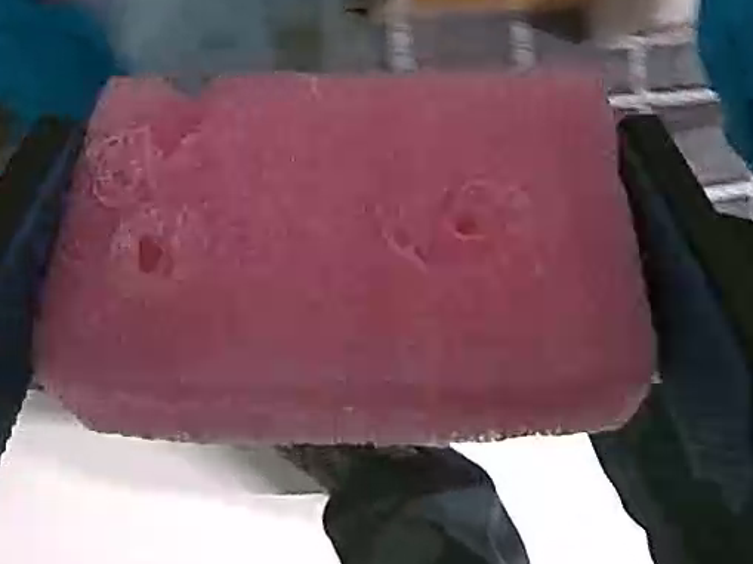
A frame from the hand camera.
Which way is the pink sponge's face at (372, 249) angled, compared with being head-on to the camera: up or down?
Up
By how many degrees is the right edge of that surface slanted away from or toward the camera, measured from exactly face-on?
1 deg toward the camera
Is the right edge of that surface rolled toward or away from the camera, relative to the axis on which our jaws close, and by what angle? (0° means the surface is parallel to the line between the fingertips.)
3 deg toward the camera
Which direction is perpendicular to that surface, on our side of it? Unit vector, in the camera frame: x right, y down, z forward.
(-0.01, -0.42, -0.91)
